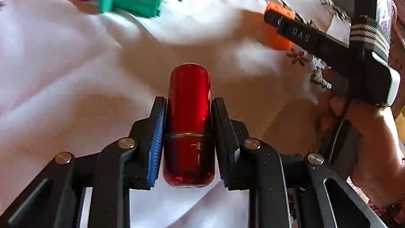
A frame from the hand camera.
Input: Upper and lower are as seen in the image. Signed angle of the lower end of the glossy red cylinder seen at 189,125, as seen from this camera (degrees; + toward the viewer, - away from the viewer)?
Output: 25
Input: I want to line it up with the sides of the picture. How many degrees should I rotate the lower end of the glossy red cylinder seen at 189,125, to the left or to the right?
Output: Turn it to the left by 1 deg.
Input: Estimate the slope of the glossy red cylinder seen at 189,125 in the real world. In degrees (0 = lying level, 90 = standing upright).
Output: 4 deg.
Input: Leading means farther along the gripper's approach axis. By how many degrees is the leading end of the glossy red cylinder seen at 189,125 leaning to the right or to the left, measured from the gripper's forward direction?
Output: 0 deg.
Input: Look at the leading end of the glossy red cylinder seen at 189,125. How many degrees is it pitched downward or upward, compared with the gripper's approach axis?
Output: Upward by 30 deg.
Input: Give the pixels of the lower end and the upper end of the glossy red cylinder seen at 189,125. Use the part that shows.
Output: 190,187 and 188,63
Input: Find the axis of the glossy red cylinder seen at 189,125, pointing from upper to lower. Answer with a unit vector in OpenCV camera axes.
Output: x=0.05, y=0.90, z=-0.44
